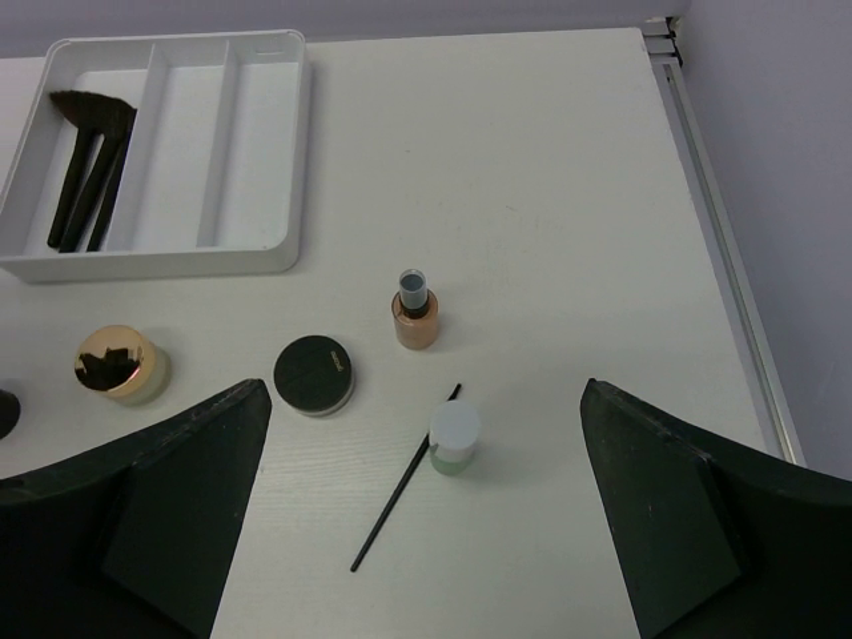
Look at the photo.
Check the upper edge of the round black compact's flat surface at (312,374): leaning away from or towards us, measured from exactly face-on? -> away from us
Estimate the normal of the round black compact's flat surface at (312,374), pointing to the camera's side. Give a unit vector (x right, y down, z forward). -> x=-0.03, y=-0.30, z=-0.95
